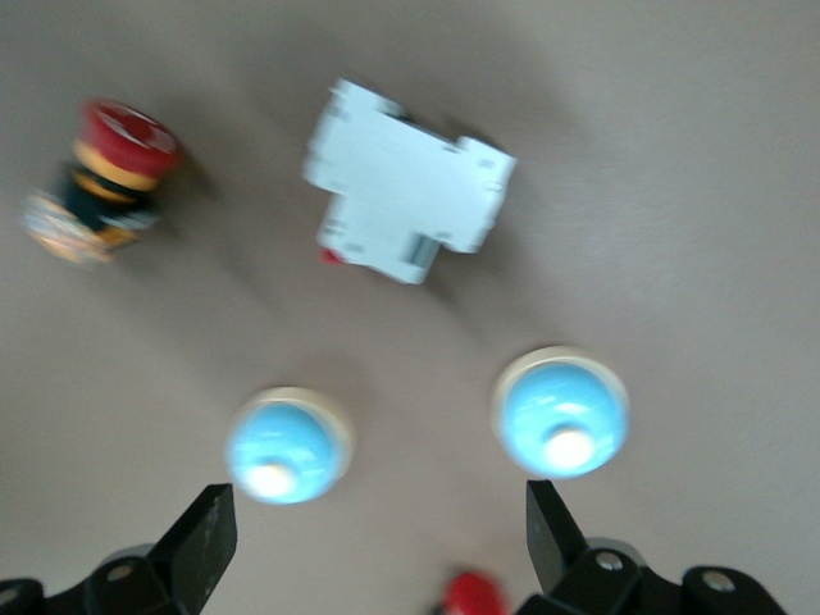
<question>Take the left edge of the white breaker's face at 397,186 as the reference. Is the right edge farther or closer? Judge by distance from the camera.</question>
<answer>closer</answer>
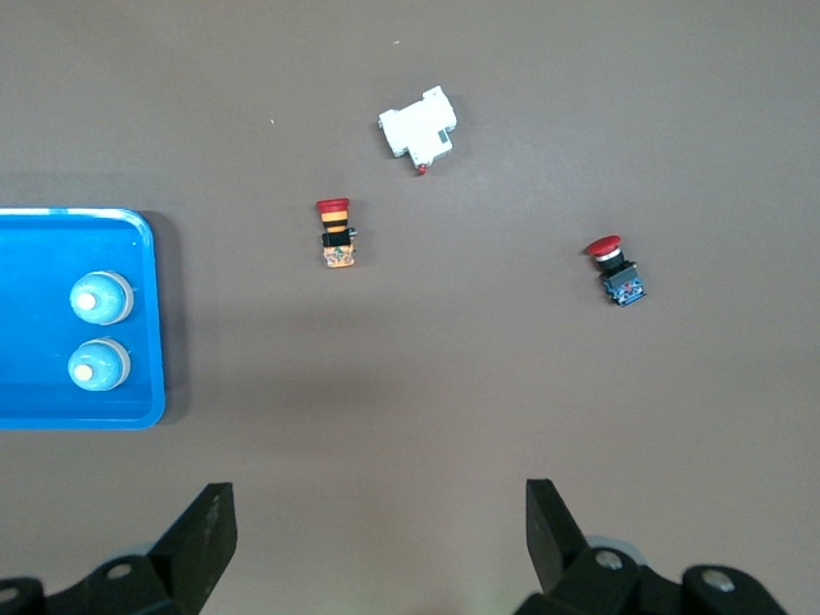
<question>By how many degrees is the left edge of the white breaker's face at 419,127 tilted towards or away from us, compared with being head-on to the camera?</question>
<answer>0 deg</answer>
